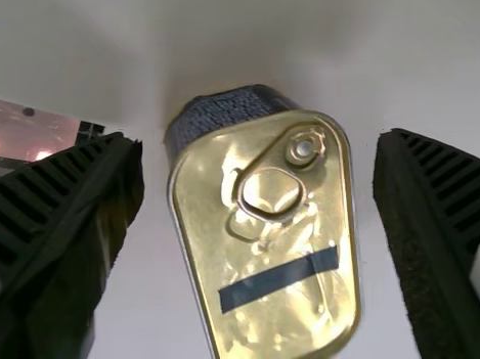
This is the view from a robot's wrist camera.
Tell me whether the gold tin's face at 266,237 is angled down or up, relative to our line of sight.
Down
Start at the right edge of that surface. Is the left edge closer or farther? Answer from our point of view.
Closer
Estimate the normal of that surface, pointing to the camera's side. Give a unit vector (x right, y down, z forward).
(0.12, 0.33, -0.94)
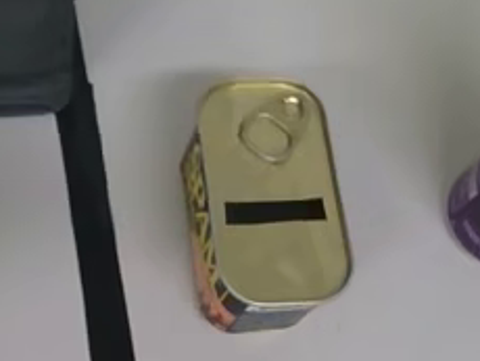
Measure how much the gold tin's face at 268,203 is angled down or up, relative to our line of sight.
Up by 24°
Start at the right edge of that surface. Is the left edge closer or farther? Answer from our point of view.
Closer
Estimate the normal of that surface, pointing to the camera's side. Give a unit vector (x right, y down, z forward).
(0.24, -0.42, -0.88)
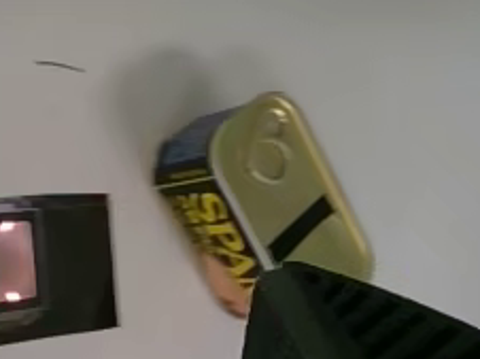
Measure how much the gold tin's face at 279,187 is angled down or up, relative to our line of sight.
Up by 5°
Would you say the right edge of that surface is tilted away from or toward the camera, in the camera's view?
Away from the camera
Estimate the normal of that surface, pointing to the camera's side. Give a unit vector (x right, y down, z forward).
(0.64, -0.07, -0.77)
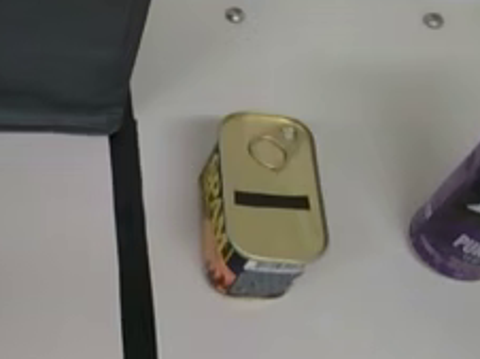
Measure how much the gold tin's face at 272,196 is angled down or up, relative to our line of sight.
Up by 35°
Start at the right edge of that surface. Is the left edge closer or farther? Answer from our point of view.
Closer
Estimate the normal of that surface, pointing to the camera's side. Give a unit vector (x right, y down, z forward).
(0.28, -0.56, -0.78)
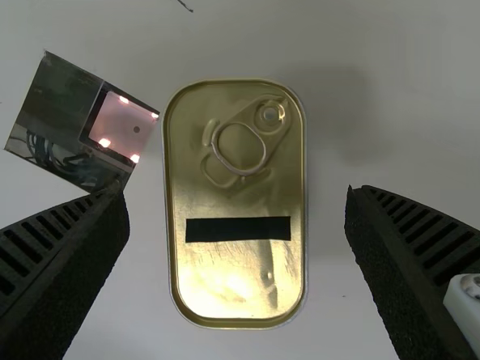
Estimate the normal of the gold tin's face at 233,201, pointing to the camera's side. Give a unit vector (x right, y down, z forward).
(-0.09, 0.11, -0.99)
